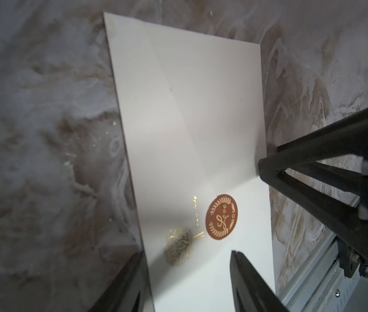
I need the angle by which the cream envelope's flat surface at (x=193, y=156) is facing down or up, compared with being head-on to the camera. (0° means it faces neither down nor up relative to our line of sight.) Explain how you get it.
Normal (right, down, forward): [0.48, 0.03, -0.88]
Result: Down by 2 degrees.

